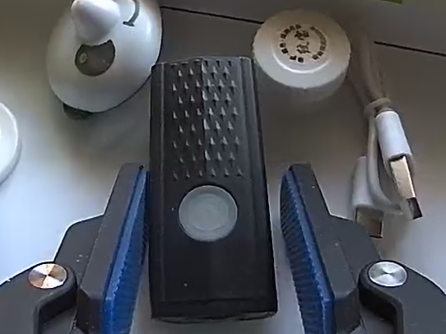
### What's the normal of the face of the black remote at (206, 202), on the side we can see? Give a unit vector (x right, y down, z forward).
x=0.00, y=-0.39, z=-0.92

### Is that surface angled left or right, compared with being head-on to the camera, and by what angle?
2 degrees left

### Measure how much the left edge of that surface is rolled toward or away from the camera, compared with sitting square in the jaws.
2 degrees away

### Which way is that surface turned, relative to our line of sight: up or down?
up

